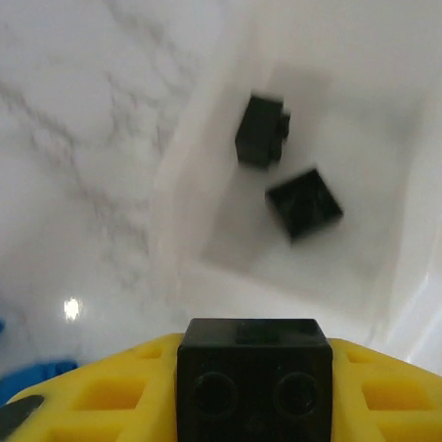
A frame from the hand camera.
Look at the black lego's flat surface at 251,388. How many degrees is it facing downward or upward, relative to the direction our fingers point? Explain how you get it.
Normal (right, down, forward): (-0.06, -0.13, -0.99)
Fingers: (0.08, -0.44, 0.89)
Result: 34° up
